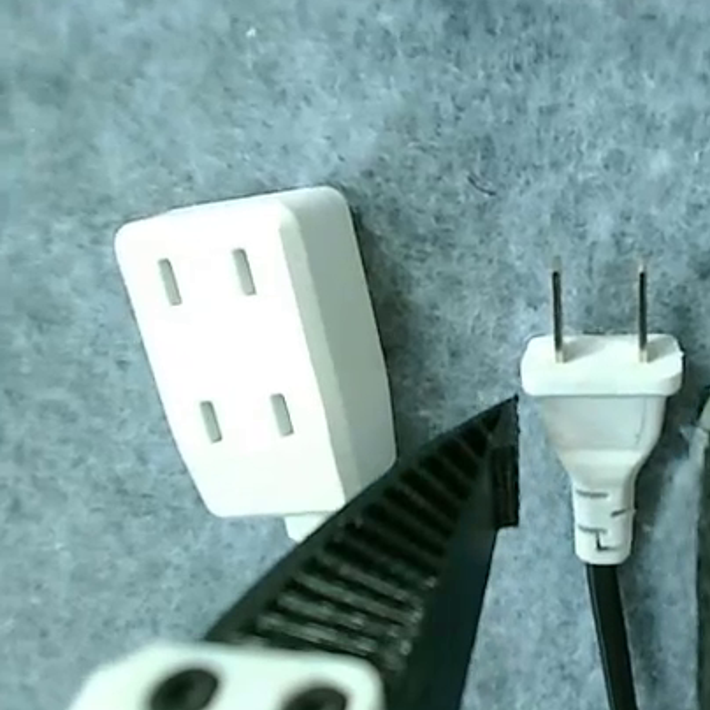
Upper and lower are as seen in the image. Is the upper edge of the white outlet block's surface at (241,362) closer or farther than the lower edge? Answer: closer
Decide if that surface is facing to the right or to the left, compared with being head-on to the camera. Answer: left
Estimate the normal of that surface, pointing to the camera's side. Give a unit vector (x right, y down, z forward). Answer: [-0.39, 0.30, -0.87]
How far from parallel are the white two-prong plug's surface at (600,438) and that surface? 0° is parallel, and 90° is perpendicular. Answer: 10°
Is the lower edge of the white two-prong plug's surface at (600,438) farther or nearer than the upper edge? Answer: farther
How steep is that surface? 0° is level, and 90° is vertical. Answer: 9°
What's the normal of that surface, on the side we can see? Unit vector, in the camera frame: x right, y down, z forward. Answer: [-0.33, 0.45, -0.83]
